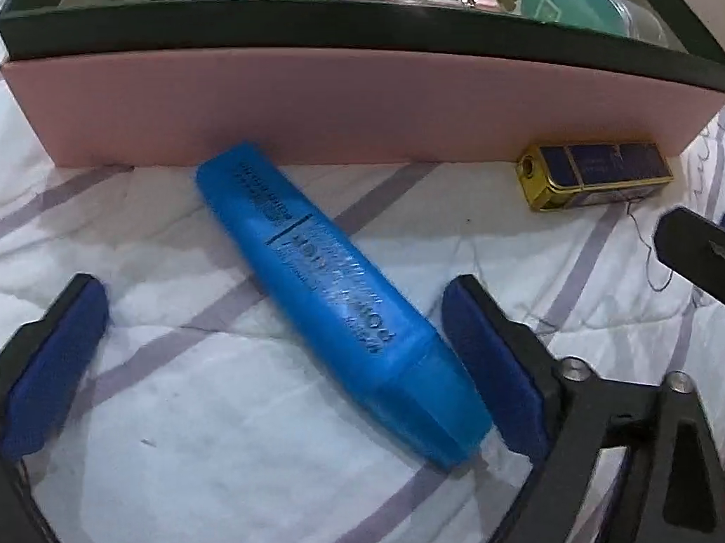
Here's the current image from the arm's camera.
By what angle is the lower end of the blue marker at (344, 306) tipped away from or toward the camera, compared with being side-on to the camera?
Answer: 4 degrees toward
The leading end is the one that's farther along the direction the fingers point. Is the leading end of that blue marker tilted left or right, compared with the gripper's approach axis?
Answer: left
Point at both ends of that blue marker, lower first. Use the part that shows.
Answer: (477, 450) and (213, 154)
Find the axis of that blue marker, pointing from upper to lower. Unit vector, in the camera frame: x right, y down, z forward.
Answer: [0.67, 0.73, -0.09]
